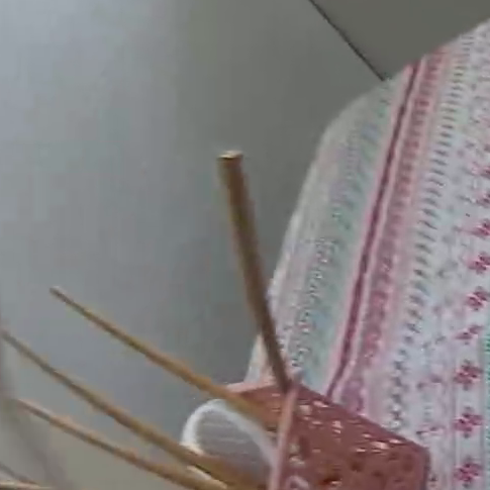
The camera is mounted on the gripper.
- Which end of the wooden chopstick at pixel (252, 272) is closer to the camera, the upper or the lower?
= upper
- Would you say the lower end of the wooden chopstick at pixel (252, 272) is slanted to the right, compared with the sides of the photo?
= yes
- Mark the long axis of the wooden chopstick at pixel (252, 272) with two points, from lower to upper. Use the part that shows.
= (285, 392) and (229, 151)
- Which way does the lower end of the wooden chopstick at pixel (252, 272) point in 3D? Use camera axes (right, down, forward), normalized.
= (0.22, 0.87, 0.43)
